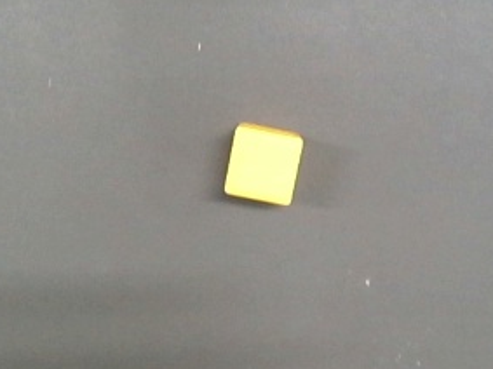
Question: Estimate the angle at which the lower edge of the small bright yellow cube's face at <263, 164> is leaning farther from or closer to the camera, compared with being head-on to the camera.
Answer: 9° farther from the camera

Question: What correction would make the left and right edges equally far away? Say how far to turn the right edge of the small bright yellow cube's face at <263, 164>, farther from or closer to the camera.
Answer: Turn it 3° closer to the camera

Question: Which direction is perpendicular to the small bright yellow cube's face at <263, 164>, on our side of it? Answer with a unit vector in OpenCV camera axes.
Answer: x=0.02, y=0.19, z=-0.98

